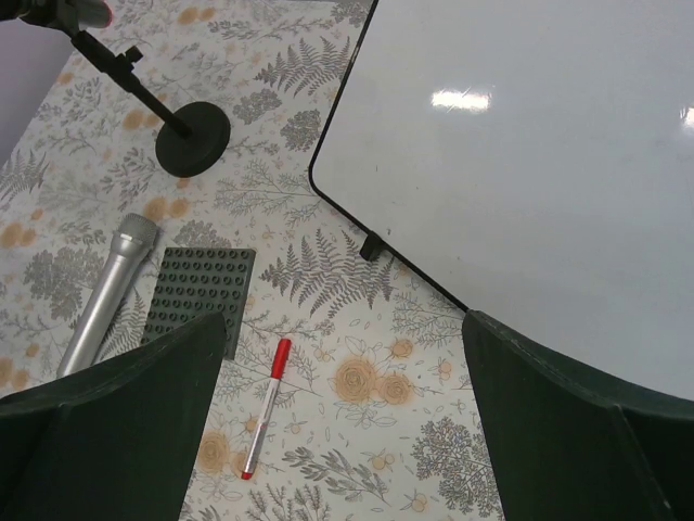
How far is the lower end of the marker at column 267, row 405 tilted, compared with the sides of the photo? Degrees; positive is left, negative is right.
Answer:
16
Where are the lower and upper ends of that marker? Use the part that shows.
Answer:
column 246, row 480 and column 286, row 338
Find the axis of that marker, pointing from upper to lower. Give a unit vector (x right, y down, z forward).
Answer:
[-0.25, 0.95, -0.20]
